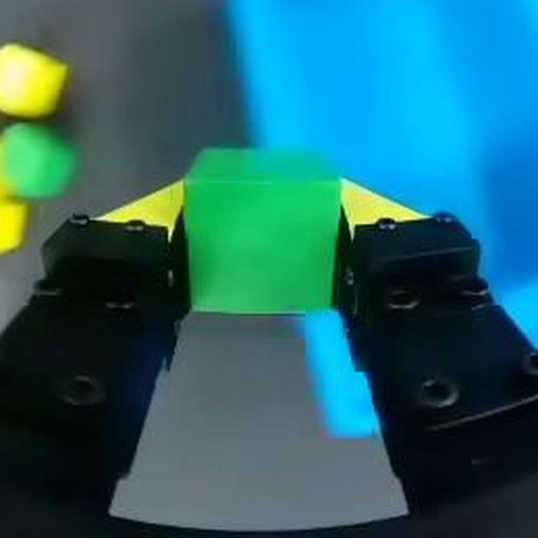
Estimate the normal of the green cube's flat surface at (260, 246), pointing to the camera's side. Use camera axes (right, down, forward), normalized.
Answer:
[-0.03, 0.46, -0.89]
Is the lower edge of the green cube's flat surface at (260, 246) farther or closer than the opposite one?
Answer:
farther
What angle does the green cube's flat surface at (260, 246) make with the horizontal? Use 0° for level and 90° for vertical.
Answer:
13°
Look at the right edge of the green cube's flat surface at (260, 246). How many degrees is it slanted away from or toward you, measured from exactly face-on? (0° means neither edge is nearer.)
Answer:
toward me by 3°
